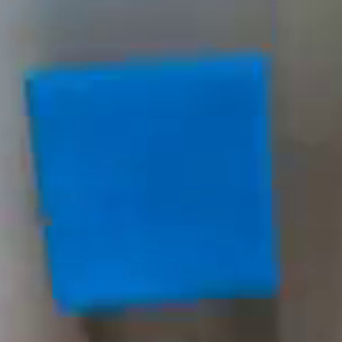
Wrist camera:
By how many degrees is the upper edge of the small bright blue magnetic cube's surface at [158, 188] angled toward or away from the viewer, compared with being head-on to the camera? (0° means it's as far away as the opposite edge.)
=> Toward the viewer by 5 degrees.
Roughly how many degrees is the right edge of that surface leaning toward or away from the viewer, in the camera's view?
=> Away from the viewer by 3 degrees.
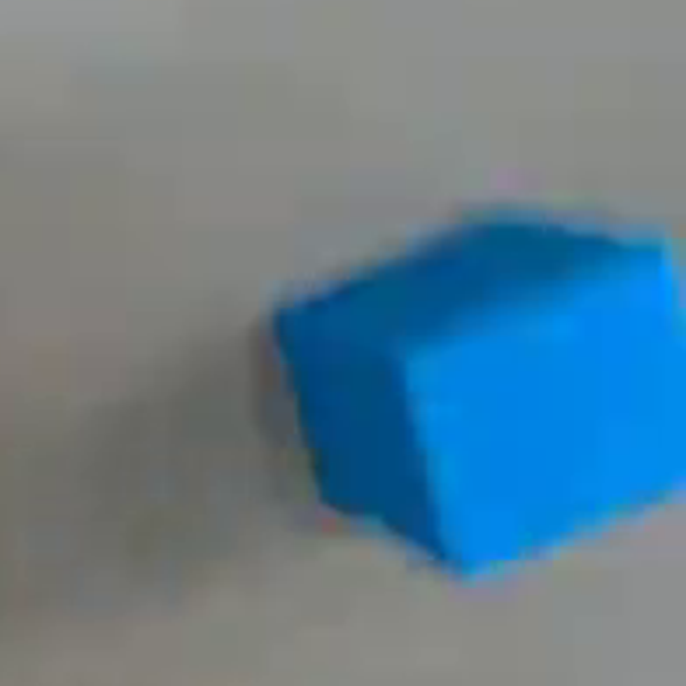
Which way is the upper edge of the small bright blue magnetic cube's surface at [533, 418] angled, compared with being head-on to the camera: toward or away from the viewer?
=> Toward the viewer.
